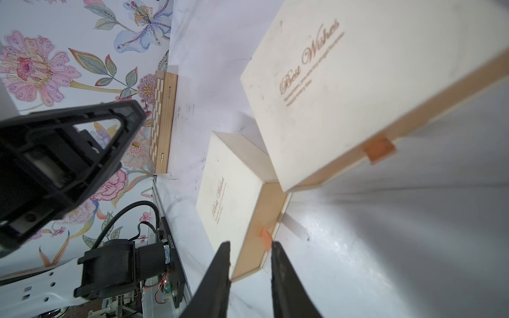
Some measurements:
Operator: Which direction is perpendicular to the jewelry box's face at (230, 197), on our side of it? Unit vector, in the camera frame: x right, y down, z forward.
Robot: [-0.78, -0.05, -0.63]
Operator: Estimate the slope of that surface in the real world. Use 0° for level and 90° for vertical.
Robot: 2 deg
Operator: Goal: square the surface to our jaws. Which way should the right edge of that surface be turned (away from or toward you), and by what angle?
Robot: turn it 53 deg away from me
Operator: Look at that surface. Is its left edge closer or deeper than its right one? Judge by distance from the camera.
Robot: deeper
